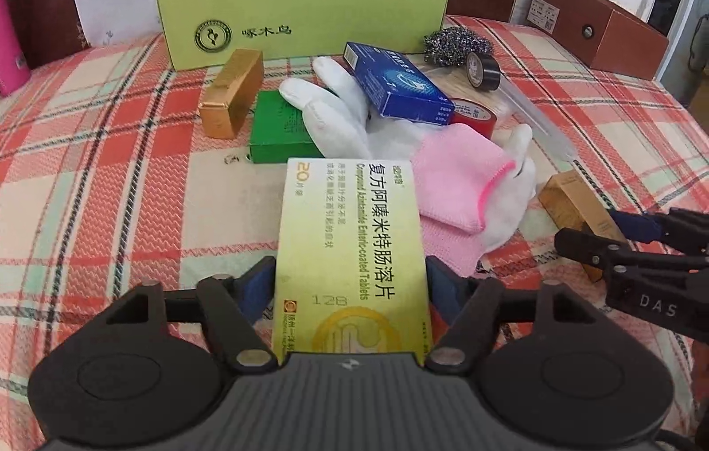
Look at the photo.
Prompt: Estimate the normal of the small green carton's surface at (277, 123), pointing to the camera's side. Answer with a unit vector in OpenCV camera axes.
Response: [0.07, -0.50, -0.86]

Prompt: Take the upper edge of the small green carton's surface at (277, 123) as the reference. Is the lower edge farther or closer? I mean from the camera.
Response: Closer

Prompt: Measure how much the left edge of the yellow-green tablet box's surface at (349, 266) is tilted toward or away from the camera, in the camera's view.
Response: Toward by 1°

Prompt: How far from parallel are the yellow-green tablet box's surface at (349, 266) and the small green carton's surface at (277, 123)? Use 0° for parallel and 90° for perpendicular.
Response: 5°

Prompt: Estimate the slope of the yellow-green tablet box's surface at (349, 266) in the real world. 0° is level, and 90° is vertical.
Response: 8°

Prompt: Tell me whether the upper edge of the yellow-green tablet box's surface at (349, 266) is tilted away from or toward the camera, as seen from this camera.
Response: Away

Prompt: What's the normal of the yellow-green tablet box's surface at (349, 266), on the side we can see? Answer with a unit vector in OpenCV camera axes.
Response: [0.04, -0.42, -0.91]

